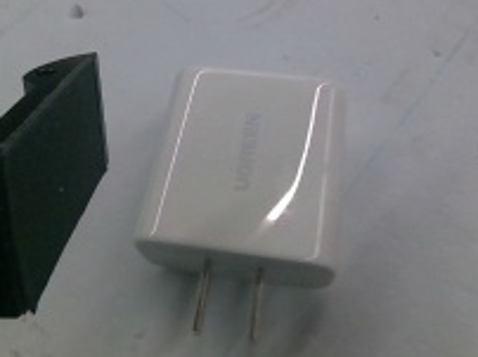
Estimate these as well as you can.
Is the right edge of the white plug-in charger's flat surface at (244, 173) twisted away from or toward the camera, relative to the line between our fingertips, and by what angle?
1 deg toward
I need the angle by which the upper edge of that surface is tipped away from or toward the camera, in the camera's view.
21 deg away
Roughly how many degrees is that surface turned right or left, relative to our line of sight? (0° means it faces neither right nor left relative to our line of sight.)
2 deg left
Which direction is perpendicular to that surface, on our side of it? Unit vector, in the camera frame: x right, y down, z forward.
(-0.04, -0.36, -0.93)
